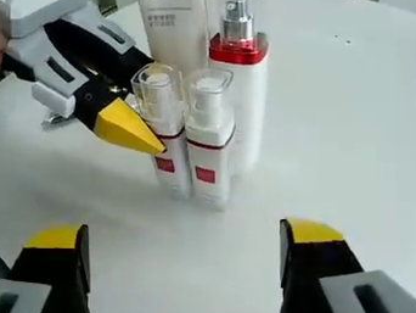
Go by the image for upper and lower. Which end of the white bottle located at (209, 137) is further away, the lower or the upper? The lower end.
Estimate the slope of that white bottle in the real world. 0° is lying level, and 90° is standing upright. 83 degrees.
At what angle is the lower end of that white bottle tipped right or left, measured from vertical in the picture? 0 degrees.
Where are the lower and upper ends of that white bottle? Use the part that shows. (209, 205) and (208, 68)
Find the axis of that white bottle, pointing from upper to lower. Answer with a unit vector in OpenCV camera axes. x=0.01, y=0.76, z=0.65
